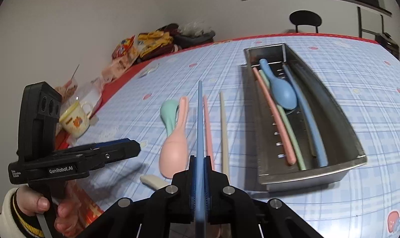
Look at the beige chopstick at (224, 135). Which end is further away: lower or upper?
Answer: the upper end
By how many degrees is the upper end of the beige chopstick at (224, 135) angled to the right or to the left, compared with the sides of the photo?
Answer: 3° to the left
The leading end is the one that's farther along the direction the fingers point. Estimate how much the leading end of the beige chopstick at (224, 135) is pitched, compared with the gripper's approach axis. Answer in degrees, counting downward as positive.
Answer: -25
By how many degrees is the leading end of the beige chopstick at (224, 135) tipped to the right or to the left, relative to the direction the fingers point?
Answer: 5° to the right
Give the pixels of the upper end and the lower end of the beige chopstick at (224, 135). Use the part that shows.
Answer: (221, 91) and (226, 179)
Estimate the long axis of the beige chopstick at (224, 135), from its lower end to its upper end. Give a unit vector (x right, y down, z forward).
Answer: x=0.07, y=-0.63, z=0.77
